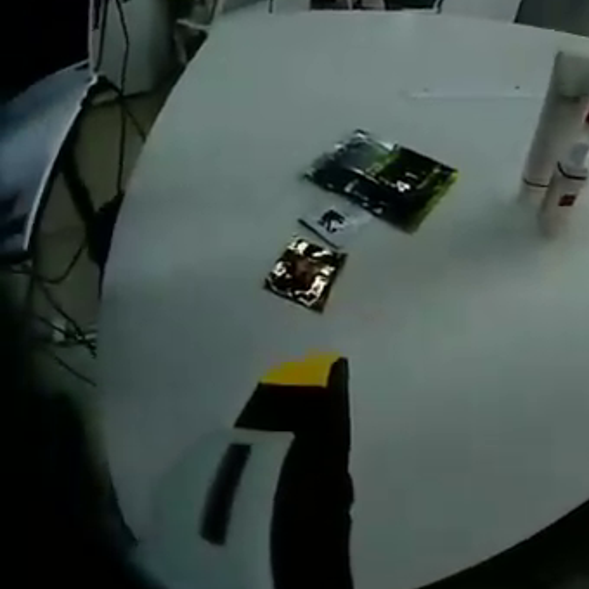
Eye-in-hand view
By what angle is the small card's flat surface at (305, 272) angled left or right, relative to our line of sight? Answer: left by 13 degrees
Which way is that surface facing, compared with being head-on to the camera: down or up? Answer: up
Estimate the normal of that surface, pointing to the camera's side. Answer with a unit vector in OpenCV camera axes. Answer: [-0.22, -0.55, -0.80]
